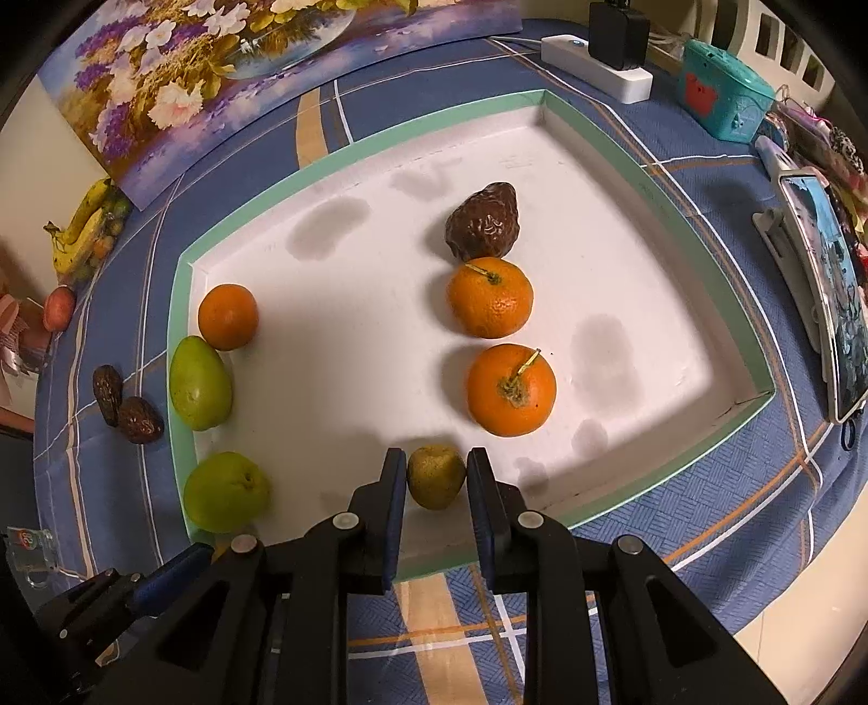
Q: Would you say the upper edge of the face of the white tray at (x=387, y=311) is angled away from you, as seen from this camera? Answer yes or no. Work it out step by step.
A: Normal (right, down, forward): (-0.19, -0.30, -0.93)
Result: yes
